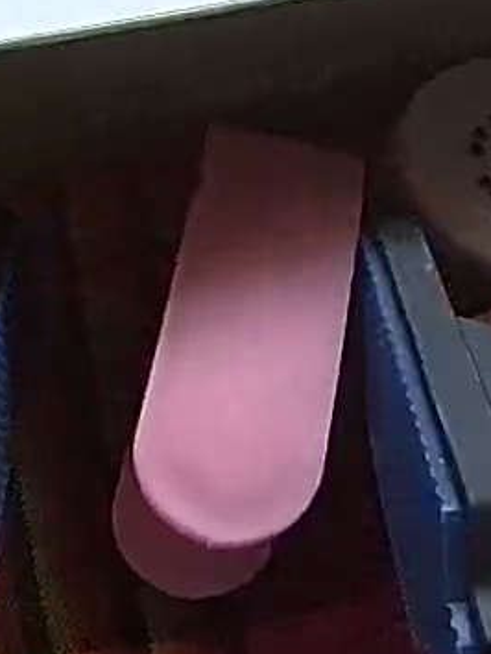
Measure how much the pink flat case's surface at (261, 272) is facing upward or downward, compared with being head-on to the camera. 28 deg up
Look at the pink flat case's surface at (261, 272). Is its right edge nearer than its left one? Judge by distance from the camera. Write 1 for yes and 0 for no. 0
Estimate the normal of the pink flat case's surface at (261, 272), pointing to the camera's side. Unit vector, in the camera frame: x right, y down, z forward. (0.17, -0.42, -0.89)
